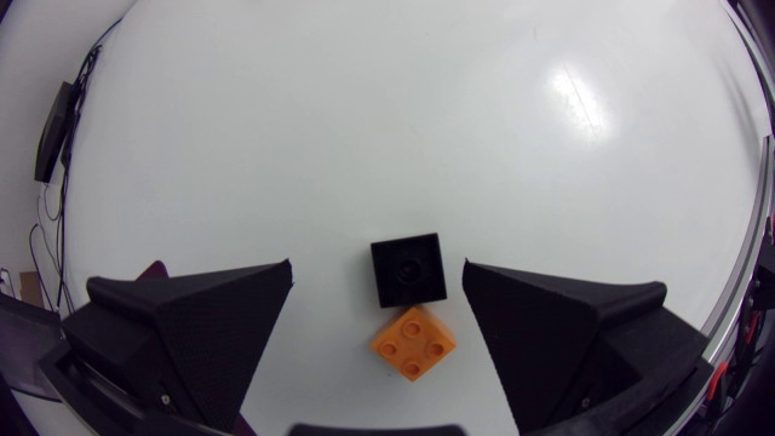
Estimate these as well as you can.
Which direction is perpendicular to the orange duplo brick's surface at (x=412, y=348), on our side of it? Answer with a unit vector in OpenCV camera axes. (-0.15, -0.08, -0.99)
